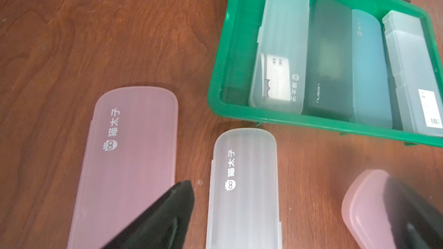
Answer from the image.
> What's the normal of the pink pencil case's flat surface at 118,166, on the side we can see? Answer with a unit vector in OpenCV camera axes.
x=0.13, y=-0.14, z=-0.98
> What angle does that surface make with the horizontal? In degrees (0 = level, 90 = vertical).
4 deg.
